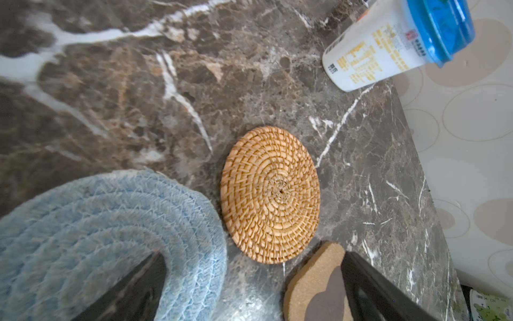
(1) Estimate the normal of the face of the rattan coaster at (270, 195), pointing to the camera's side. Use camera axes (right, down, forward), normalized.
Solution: (0.55, -0.17, -0.82)
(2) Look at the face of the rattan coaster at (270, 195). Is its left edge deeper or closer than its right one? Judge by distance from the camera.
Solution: Closer.
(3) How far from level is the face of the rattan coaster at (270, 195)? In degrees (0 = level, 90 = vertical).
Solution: 0 degrees.
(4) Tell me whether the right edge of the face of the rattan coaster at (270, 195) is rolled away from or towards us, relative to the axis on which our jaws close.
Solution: Away.
